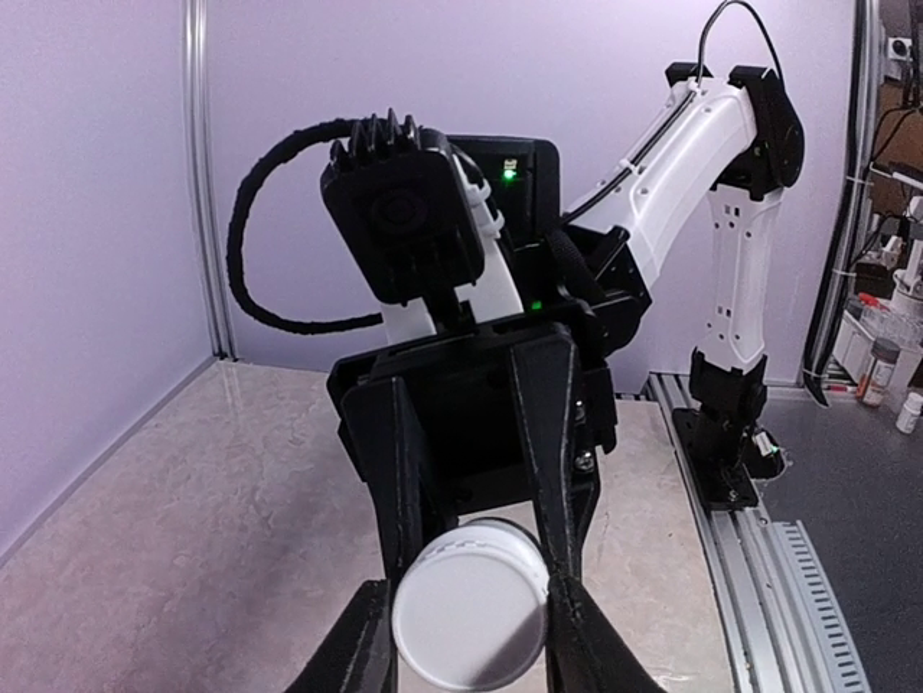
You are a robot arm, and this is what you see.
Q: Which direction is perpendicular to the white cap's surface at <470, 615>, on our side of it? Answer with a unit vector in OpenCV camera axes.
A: x=-0.11, y=-0.24, z=-0.97
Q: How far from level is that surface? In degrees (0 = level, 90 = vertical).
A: 51 degrees
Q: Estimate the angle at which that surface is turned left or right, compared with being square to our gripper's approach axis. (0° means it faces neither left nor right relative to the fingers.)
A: left by 7 degrees
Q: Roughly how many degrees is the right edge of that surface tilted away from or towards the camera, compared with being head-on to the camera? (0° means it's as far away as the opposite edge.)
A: towards the camera by 6 degrees
